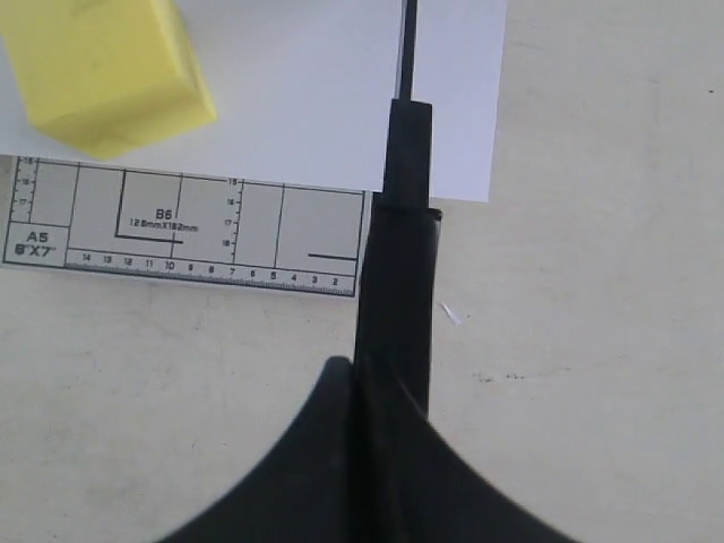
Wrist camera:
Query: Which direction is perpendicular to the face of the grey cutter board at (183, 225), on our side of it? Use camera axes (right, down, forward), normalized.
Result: x=-0.02, y=-0.03, z=-1.00
